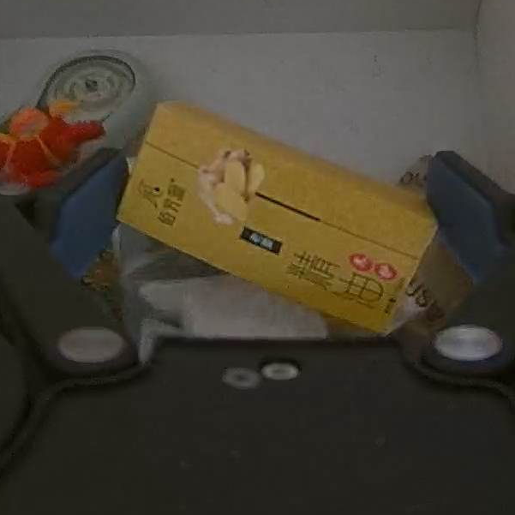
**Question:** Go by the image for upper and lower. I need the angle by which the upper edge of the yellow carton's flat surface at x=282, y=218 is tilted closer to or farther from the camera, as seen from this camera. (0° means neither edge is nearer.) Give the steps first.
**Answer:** Normal (right, down, forward): x=-0.18, y=0.23, z=-0.96
Result: closer to the camera by 10°

